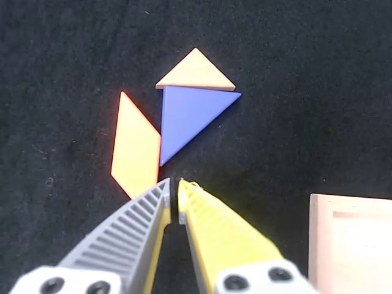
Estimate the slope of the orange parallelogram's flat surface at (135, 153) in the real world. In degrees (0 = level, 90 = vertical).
13 deg.
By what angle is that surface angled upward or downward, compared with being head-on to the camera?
1 deg upward.
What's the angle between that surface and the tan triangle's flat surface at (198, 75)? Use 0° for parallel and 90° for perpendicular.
10 deg.
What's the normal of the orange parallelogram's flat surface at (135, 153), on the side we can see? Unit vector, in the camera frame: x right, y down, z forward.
(-0.04, -0.04, -1.00)
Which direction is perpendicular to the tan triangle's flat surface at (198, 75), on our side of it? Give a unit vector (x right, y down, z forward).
(0.13, -0.11, -0.99)
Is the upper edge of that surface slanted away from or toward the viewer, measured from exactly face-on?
Away from the viewer.
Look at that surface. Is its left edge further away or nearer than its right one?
Nearer.
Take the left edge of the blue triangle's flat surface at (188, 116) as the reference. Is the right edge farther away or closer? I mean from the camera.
Farther away.
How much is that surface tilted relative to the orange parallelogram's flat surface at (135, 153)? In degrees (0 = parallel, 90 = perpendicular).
13 deg.
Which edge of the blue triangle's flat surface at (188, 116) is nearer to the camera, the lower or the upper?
The lower edge.
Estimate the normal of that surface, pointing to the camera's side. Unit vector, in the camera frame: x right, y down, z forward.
(0.18, -0.14, -0.97)
